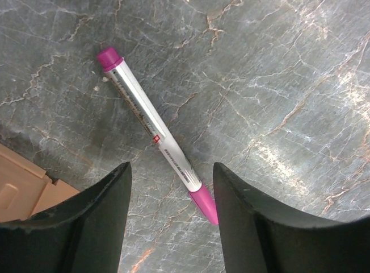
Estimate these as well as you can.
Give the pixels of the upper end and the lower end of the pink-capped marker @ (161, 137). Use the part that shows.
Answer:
(103, 50) and (218, 222)
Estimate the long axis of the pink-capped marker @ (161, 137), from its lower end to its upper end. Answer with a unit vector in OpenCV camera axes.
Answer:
x=-0.42, y=-0.71, z=-0.56
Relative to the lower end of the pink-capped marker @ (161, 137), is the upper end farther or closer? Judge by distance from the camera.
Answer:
closer
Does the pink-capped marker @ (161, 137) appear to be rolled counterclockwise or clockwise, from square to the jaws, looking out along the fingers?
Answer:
counterclockwise
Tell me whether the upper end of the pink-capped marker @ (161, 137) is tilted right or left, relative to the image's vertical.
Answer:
left
